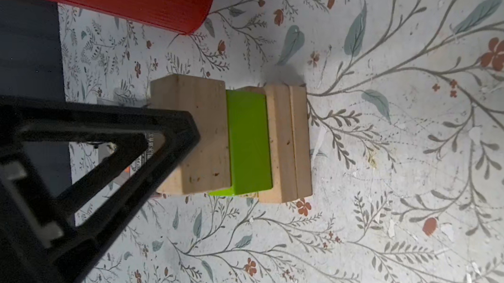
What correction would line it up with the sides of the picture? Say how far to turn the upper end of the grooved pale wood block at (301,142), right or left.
Turn it 3 degrees right.

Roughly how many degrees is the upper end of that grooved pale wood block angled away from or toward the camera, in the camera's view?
1 degree away.

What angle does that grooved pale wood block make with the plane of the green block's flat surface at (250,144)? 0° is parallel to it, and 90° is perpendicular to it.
0 degrees.

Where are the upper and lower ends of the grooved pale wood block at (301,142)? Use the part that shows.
(297,86) and (304,197)

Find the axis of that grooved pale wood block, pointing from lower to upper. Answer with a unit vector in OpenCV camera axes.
(-0.06, -1.00, 0.03)

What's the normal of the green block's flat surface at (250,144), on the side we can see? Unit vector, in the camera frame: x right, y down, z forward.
(0.52, -0.06, -0.85)

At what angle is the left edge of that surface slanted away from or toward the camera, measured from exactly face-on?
32 degrees toward.

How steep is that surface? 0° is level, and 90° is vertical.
86 degrees.

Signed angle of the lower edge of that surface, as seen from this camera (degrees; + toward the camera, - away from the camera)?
4

